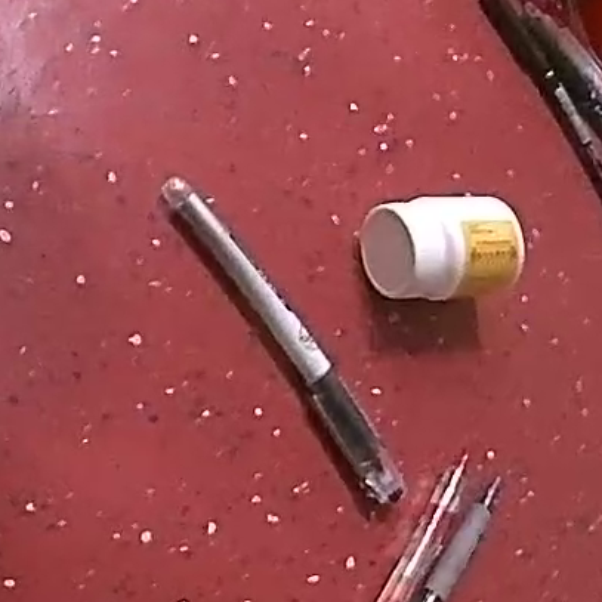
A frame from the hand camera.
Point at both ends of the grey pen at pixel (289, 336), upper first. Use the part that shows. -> (168, 180) and (395, 501)
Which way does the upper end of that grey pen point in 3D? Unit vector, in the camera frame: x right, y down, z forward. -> (-0.60, -0.77, -0.20)
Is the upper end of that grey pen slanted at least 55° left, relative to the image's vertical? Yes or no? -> No.
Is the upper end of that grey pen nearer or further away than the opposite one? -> Nearer.
